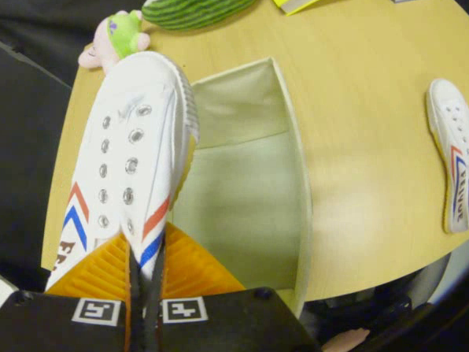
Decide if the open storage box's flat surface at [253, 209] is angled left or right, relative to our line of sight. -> left
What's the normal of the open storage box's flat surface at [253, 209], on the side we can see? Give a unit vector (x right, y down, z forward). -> (-0.28, -0.23, -0.93)
